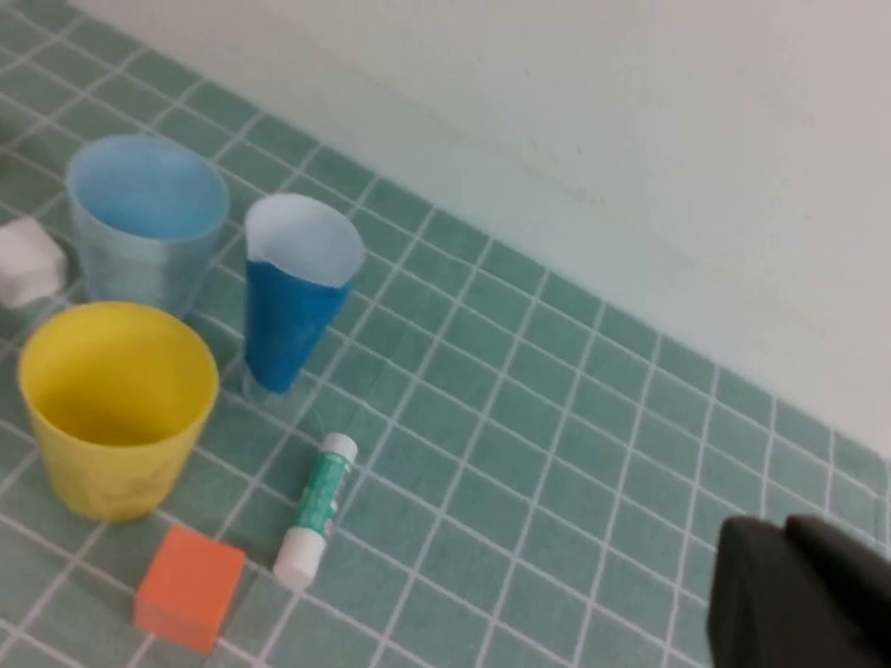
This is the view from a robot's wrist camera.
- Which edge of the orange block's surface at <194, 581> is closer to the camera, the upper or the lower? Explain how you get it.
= Normal (right, down, forward): x=0.35, y=-0.57, z=-0.74
Result: lower
